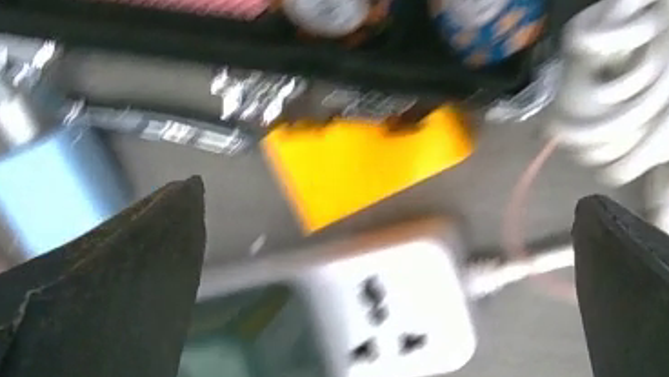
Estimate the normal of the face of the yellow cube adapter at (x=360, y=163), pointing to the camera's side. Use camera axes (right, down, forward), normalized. x=-0.26, y=0.23, z=-0.94
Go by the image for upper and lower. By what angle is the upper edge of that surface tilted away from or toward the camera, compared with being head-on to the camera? 12° toward
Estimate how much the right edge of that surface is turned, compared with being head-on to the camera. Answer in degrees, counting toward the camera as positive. 14
